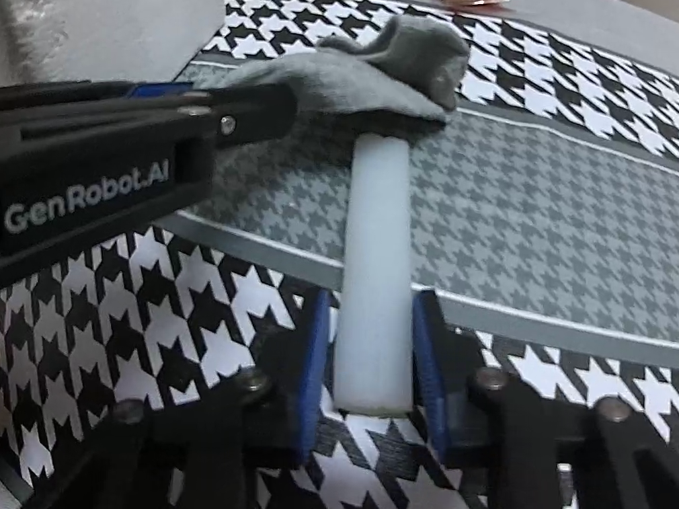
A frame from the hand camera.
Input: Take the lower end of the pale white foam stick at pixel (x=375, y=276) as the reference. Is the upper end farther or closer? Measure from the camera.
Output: Farther.
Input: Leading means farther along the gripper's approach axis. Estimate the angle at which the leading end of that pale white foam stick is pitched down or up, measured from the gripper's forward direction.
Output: Up by 35 deg.
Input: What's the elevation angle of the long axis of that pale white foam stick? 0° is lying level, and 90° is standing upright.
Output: 1 deg.
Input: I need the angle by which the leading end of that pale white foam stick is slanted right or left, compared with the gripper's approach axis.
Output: Right by 3 deg.
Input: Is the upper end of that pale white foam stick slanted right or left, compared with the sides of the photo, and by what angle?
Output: Right by 2 deg.
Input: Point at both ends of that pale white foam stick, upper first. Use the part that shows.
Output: (x=381, y=135) and (x=369, y=416)
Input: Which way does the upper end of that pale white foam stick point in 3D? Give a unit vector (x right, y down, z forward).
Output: (0.09, -0.84, 0.53)
